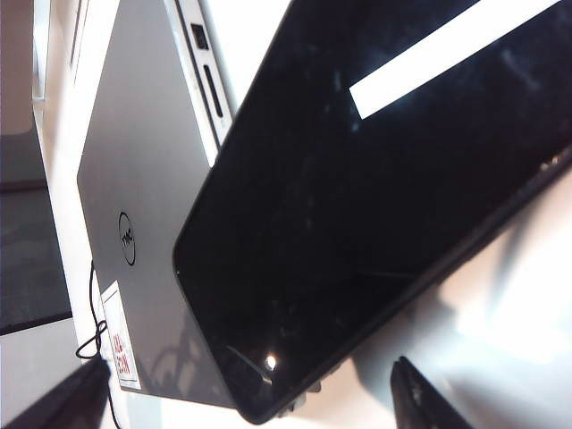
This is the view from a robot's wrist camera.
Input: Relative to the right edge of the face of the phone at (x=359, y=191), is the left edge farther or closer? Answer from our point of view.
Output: farther
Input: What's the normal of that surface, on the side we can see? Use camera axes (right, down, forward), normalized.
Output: x=-0.75, y=0.08, z=-0.66
